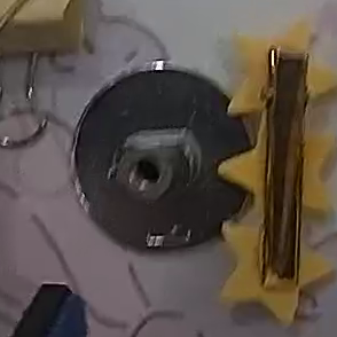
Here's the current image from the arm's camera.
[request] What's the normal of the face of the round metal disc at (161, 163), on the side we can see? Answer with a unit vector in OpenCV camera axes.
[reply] (-0.23, 0.00, -0.97)
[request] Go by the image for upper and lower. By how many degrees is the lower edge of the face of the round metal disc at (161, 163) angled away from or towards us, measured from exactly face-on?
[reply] 0 deg
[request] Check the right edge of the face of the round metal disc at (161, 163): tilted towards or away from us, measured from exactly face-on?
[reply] towards
